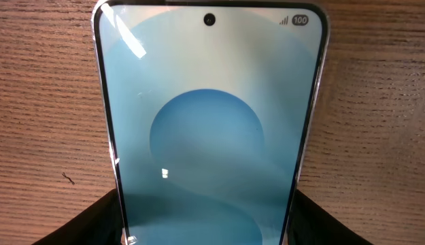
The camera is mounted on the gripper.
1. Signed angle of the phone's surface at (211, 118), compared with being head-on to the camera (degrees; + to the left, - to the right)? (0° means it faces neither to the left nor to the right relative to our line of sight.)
-1
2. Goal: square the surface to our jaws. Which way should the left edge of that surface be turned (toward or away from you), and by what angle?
0°.
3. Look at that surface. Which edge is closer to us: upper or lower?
Upper.
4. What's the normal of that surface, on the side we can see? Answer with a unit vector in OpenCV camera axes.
[0.02, 0.36, -0.93]
